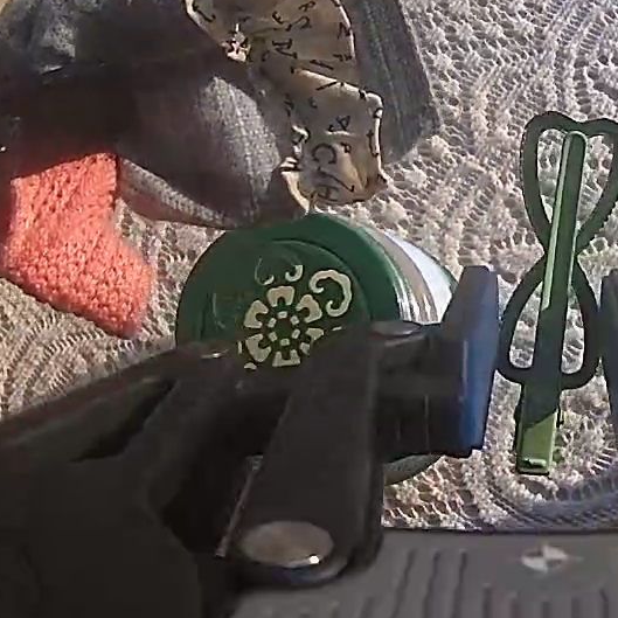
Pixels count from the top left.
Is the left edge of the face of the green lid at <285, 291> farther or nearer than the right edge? farther
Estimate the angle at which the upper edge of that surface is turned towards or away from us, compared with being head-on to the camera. 11° away
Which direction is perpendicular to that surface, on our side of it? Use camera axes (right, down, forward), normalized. x=-0.36, y=-0.16, z=-0.92
